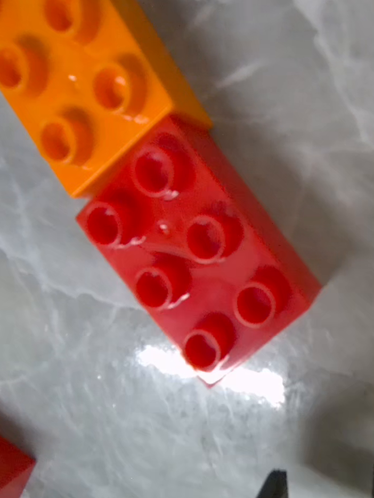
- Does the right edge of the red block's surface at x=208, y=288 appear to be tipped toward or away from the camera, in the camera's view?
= Toward
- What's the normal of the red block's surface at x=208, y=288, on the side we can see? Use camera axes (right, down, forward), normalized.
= [-0.46, 0.09, -0.88]
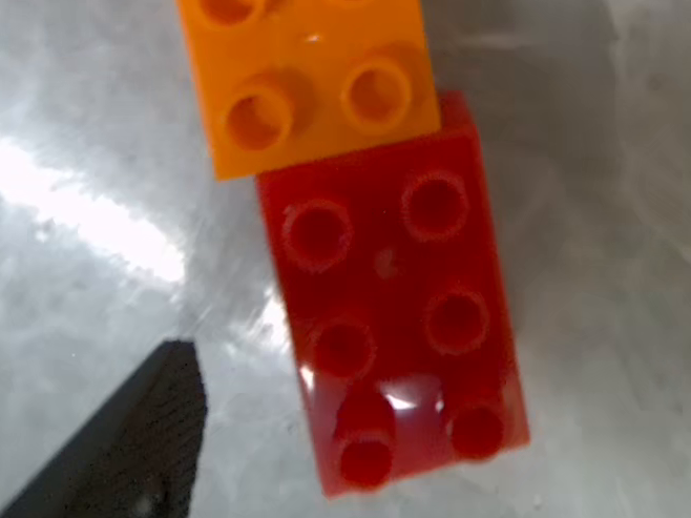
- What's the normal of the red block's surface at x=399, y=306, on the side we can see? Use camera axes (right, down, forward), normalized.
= [-0.03, 0.42, -0.91]
